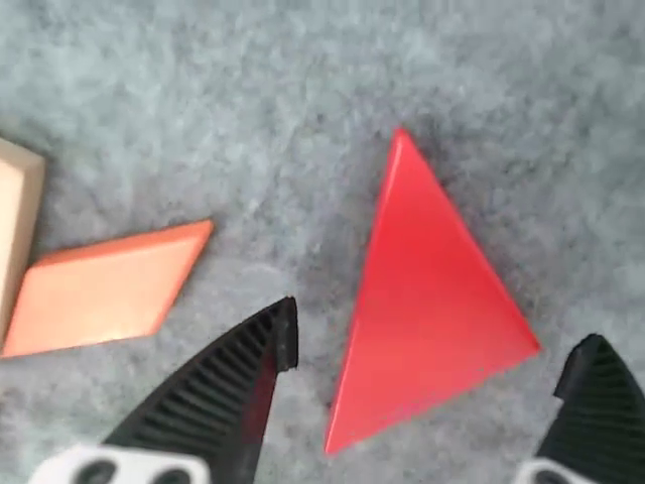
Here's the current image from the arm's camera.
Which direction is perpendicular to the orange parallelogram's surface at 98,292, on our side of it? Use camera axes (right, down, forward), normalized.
(-0.07, 0.45, -0.89)

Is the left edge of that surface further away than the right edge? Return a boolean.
True

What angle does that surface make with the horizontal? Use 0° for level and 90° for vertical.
1°.

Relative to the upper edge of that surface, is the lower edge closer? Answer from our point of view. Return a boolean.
False

